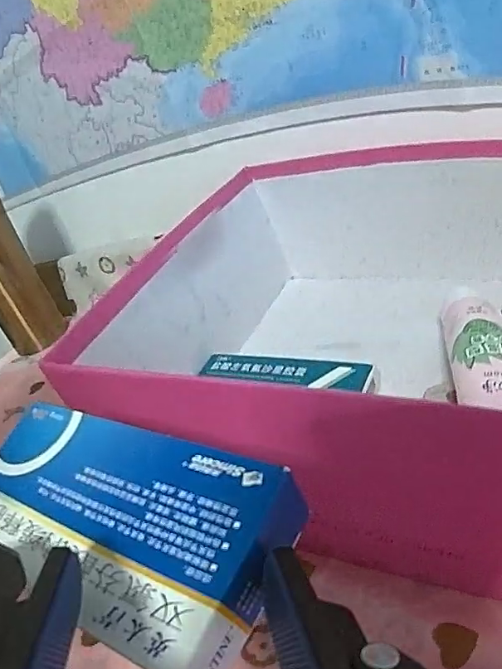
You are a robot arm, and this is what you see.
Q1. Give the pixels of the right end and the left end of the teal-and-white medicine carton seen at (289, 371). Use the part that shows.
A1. (378, 380) and (200, 363)

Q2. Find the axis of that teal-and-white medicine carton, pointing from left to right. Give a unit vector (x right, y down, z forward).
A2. x=0.83, y=0.03, z=-0.56

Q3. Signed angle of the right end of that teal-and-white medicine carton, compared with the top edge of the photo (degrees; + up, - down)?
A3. -6

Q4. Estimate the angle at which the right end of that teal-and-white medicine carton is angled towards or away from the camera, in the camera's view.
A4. 31 degrees towards.

